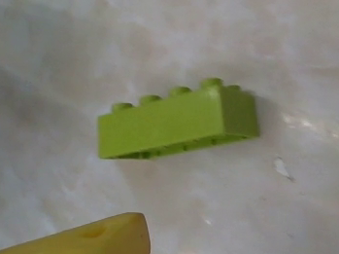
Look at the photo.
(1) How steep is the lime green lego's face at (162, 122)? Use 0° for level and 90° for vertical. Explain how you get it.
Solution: Normal (right, down, forward): [-0.62, -0.10, -0.78]
Up: [-0.61, -0.09, -0.78]
Result: 1 degree
